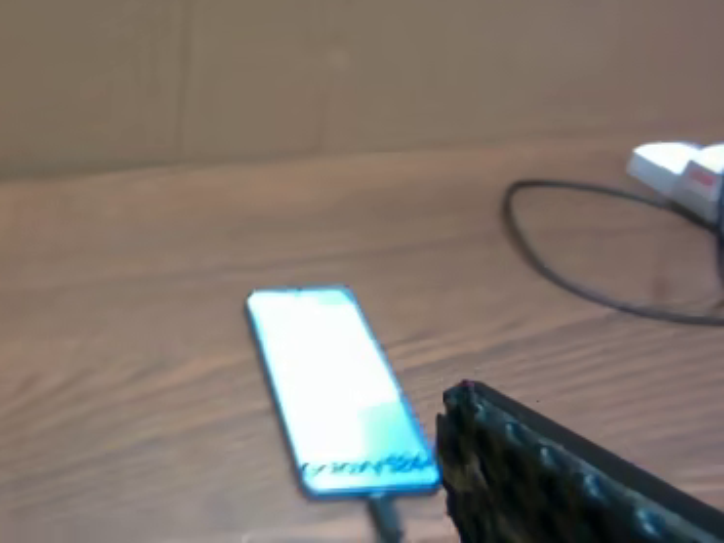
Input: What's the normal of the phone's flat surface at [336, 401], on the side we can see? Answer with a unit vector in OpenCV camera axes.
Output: x=0.18, y=-0.77, z=-0.61
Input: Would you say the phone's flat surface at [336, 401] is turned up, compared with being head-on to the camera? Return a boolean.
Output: True
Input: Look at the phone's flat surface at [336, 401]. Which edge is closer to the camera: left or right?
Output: Left
